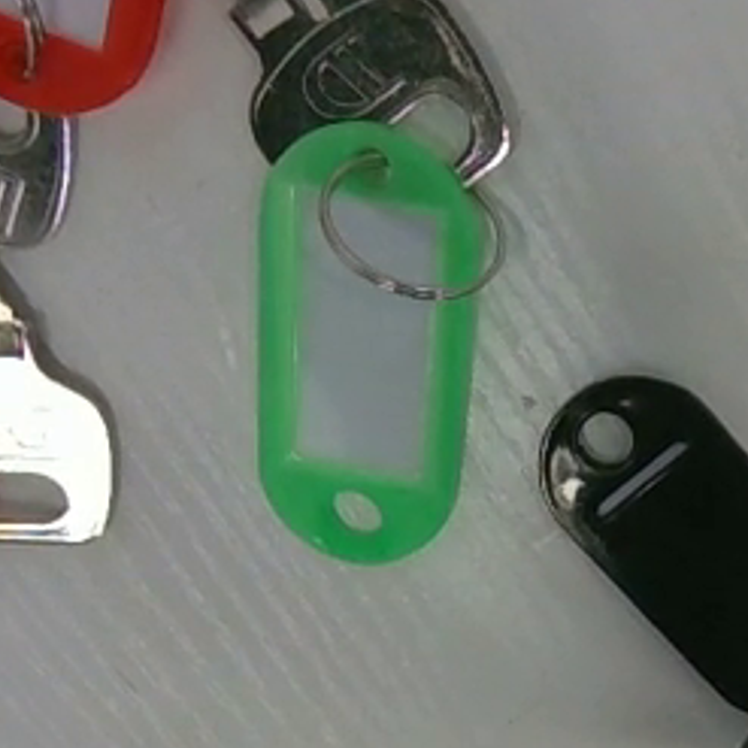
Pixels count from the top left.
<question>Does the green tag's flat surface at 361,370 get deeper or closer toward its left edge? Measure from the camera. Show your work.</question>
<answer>Normal (right, down, forward): (-0.29, 0.28, -0.91)
Result: Deeper</answer>
